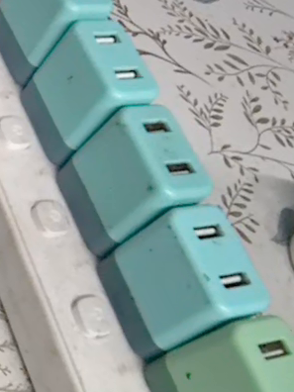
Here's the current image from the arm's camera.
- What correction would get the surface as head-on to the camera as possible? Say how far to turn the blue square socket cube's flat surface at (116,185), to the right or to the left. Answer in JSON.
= {"turn": "right", "degrees": 45}
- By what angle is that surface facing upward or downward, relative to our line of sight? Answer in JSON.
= {"direction": "down", "degrees": 5}
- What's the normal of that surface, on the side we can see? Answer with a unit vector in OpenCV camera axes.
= (-0.67, 0.07, -0.73)
